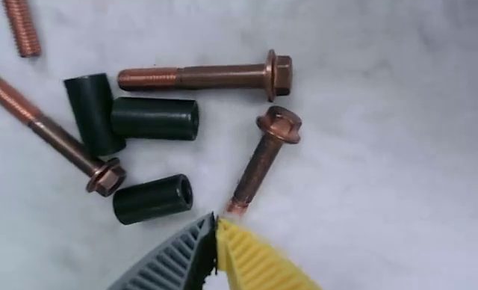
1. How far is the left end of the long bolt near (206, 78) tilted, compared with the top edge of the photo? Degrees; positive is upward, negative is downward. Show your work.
Ends: left (117, 80); right (292, 75)
Result: -2
